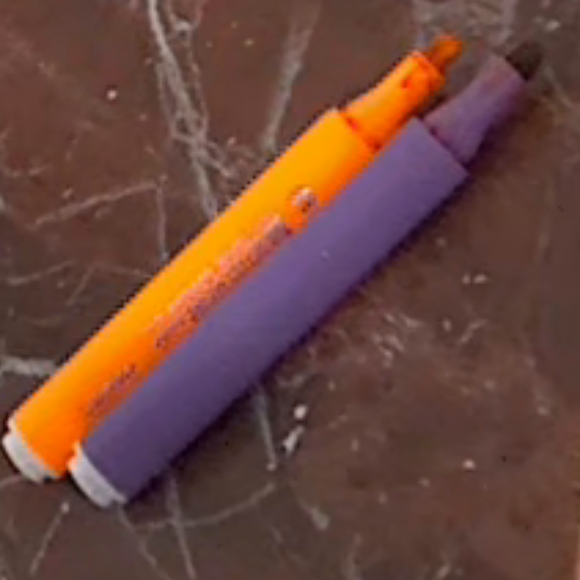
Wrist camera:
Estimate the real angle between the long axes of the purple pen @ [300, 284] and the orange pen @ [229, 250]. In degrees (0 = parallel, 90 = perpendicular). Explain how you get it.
Ends: right [524, 71]; left [82, 491]
Axis, left to right (right, down, forward): [0.74, -0.67, -0.11]
Other ends: right [453, 37]; left [10, 458]
Other axis, left to right: [0.74, -0.66, -0.12]
Result: 0 degrees
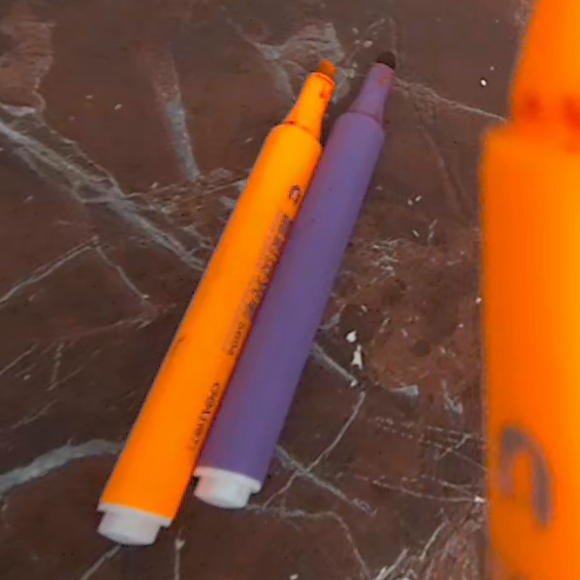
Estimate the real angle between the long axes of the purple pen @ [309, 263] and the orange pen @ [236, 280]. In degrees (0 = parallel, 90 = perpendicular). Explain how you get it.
Ends: upper [388, 55]; lower [216, 505]
Axis, lower to upper (right, down, forward): [0.33, -0.90, 0.28]
Other ends: upper [333, 63]; lower [118, 541]
Other axis, lower to upper: [0.34, -0.90, 0.27]
Result: 1 degree
